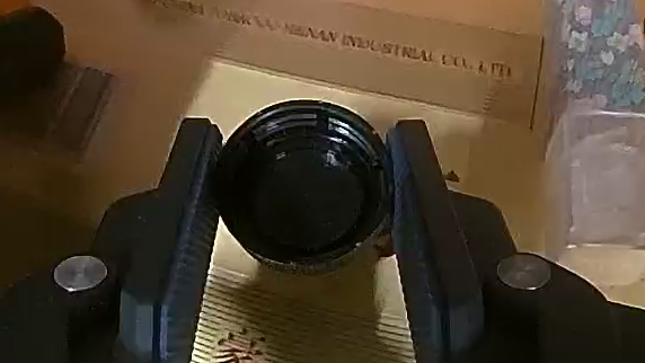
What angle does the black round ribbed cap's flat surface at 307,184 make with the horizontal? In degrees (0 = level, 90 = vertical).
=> 26 deg
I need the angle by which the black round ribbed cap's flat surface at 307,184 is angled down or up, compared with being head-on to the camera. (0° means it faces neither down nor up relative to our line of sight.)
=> Down by 3 deg
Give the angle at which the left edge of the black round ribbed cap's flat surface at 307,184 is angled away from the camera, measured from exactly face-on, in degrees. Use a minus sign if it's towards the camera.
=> 7
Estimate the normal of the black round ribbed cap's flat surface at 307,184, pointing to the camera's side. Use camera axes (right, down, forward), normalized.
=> (-0.09, 0.05, -0.99)
